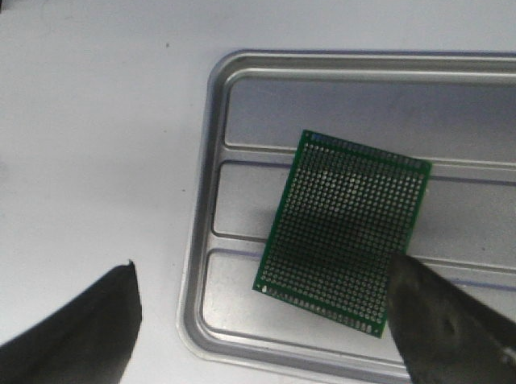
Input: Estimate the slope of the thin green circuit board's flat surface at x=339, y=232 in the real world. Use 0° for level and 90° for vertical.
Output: 1°
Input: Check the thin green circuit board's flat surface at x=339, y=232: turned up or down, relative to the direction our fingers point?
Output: up
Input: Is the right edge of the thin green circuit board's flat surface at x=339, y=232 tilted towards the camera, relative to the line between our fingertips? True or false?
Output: true
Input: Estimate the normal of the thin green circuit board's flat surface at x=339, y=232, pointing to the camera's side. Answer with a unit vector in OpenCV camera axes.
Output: (-0.19, -0.13, -0.97)
